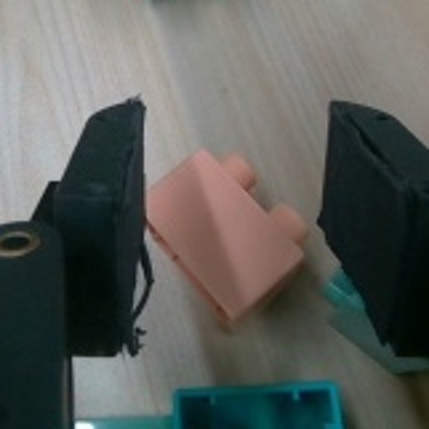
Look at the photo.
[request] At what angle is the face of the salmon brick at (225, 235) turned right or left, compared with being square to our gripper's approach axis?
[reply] 7 degrees left
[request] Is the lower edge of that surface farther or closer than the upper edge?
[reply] Closer
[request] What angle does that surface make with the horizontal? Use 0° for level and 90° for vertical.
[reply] 1 degree
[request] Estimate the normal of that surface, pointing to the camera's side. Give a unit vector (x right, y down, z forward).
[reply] (-0.03, -0.26, -0.97)
